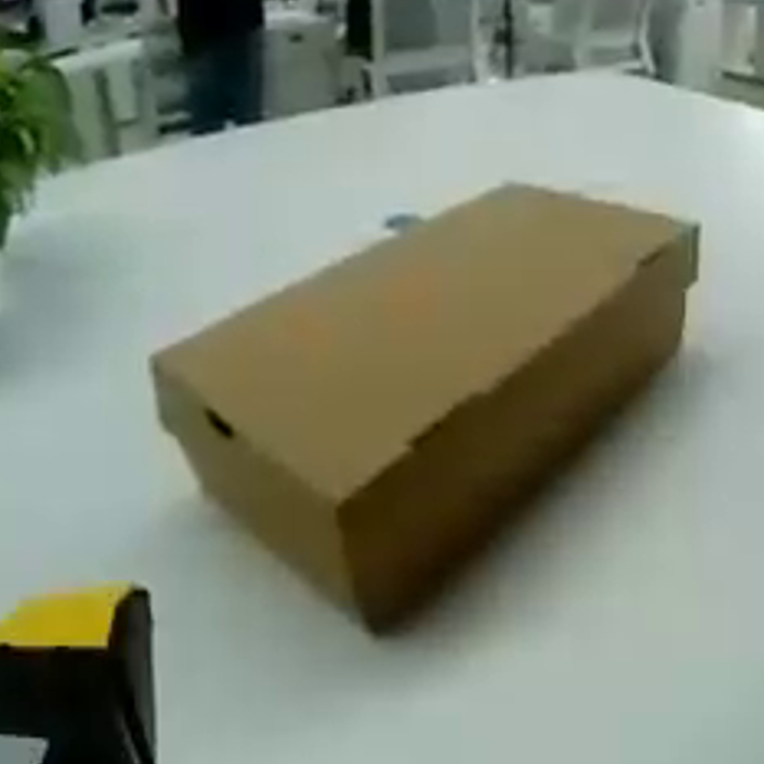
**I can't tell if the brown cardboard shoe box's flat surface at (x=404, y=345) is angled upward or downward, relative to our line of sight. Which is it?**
Up

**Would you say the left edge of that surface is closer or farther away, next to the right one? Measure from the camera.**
Farther away

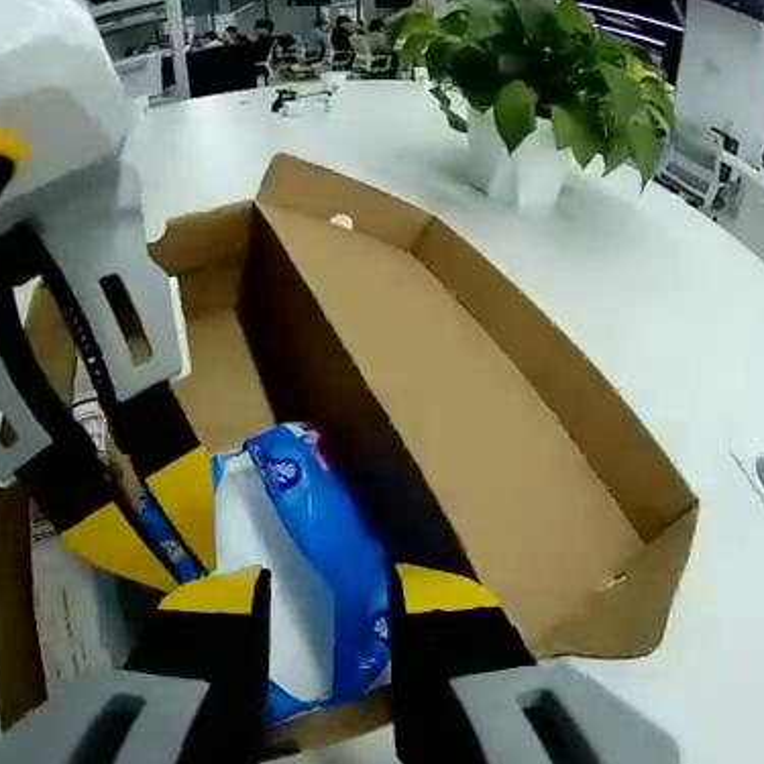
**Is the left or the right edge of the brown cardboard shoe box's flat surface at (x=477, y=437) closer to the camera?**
Left

